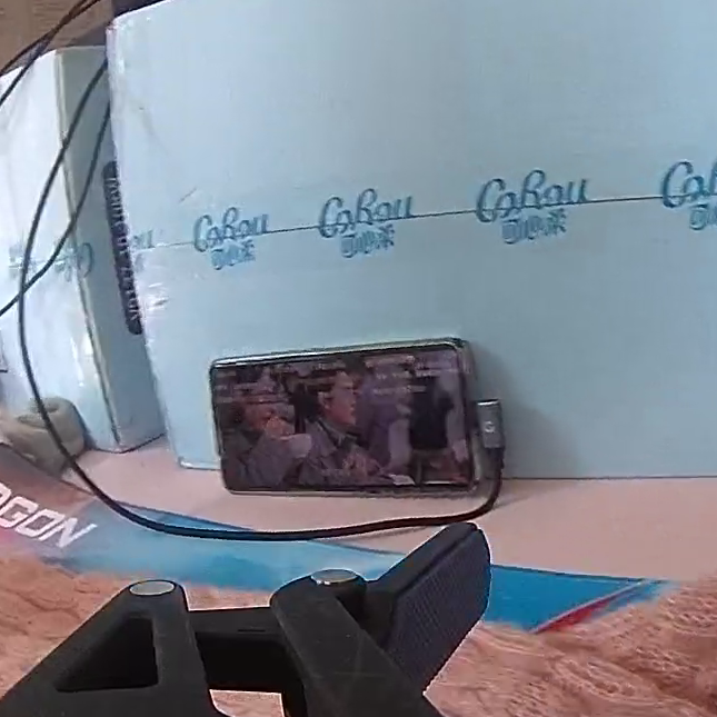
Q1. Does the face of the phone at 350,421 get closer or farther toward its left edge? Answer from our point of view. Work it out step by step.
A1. Normal (right, down, forward): (-0.48, 0.08, -0.87)
Result: Farther

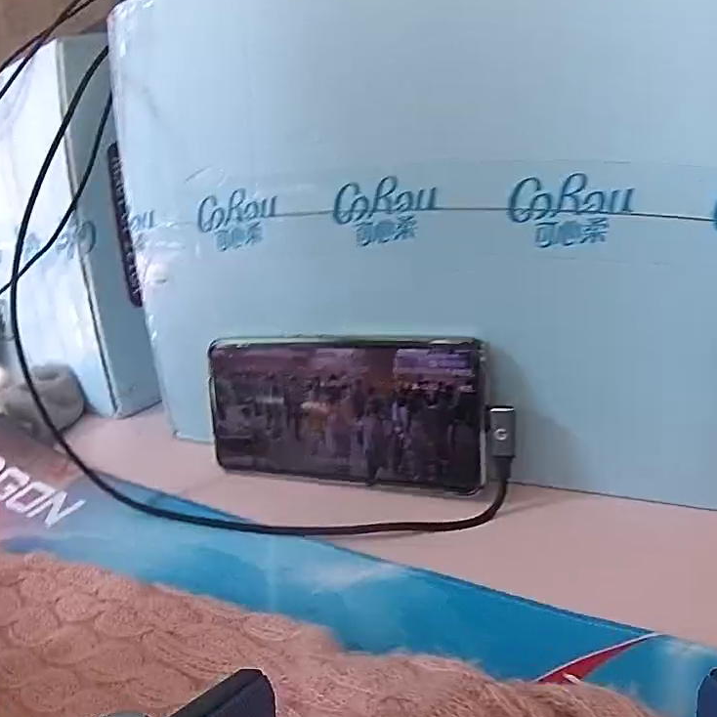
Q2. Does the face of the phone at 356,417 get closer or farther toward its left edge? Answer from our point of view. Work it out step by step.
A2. Normal (right, down, forward): (-0.48, 0.10, -0.87)
Result: Farther

